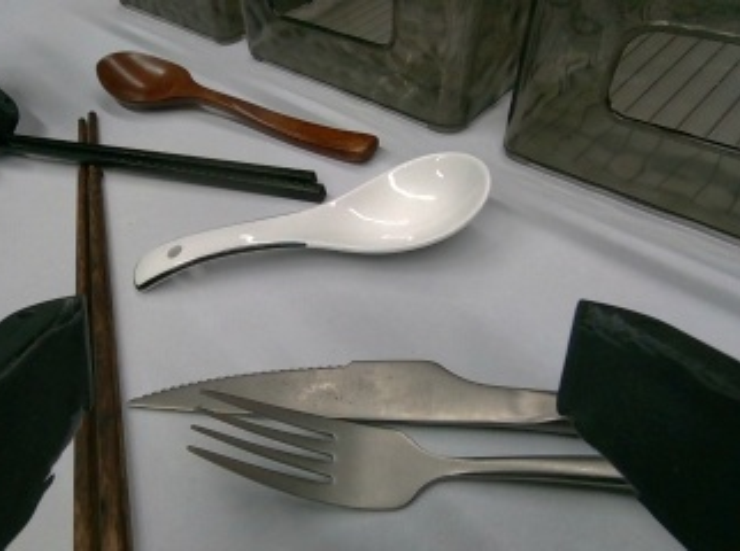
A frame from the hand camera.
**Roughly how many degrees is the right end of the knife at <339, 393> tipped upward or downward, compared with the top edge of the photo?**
2 degrees down

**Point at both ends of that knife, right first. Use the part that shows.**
<571, 399> and <131, 387>

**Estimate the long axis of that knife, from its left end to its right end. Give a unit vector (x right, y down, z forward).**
(1.00, -0.02, -0.03)

